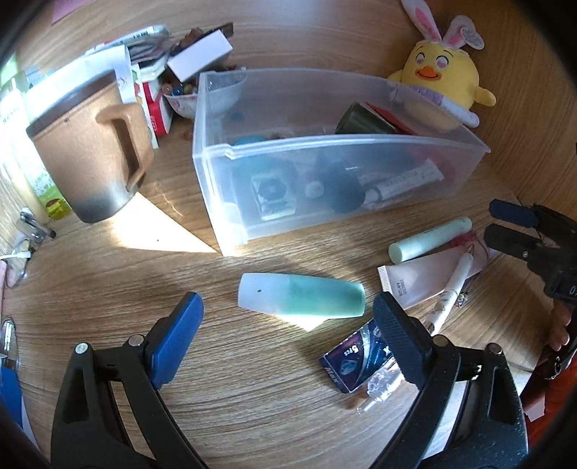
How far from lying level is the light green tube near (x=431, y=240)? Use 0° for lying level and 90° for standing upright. 1°
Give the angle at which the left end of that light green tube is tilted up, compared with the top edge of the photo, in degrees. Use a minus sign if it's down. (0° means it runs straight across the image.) -25
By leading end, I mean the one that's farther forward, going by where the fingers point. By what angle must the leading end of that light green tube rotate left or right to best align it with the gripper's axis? turn it 73° left
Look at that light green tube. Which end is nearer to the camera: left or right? the left end
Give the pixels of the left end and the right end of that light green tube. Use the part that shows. (x=389, y=258) and (x=471, y=220)
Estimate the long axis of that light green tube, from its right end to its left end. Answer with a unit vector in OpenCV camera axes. [-0.94, 0.24, -0.24]
